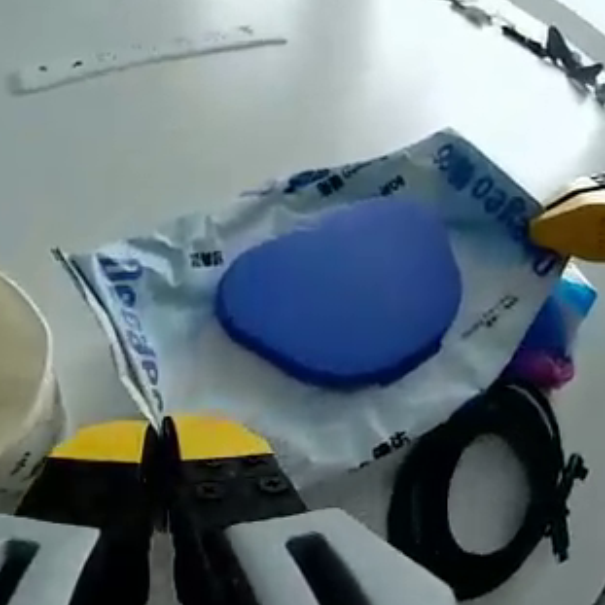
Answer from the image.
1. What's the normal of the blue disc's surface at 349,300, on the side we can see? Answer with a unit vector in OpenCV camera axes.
(0.19, -0.52, -0.83)
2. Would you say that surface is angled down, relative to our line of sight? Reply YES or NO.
NO
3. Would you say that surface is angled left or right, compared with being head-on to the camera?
Right.
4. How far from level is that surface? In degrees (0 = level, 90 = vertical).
5°.
